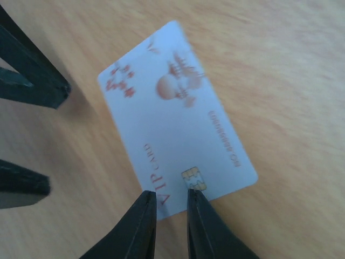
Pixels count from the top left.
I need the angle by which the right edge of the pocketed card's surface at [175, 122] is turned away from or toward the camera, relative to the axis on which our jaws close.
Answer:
22° toward the camera
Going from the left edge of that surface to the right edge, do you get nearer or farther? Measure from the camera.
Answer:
Nearer
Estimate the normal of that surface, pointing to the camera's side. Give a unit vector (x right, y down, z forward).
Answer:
[-0.38, -0.01, -0.93]
